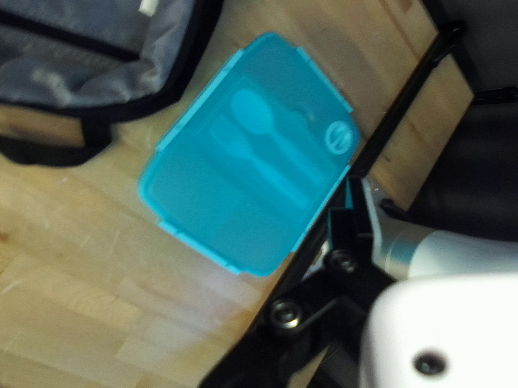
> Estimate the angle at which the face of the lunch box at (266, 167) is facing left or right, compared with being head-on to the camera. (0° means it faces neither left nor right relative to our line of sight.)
28 degrees right
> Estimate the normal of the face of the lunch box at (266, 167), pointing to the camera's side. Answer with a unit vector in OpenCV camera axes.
(0.45, 0.15, -0.88)
